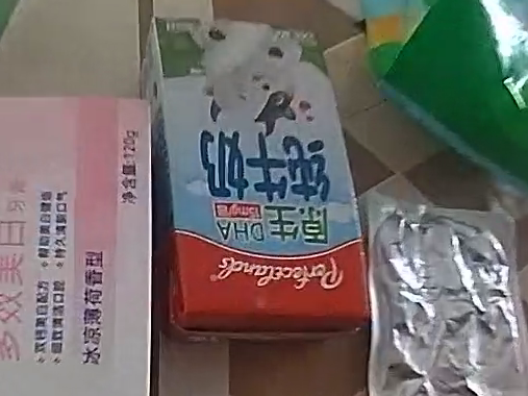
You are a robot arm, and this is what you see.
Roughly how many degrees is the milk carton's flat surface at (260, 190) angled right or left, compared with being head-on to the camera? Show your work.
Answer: Normal (right, down, forward): [0.31, -0.39, -0.87]
Result: right by 20 deg
